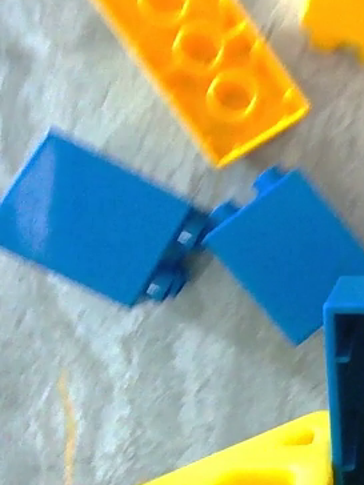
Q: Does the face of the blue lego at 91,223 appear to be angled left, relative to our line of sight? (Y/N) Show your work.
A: Normal (right, down, forward): x=-0.20, y=-0.02, z=-0.98
Result: Y
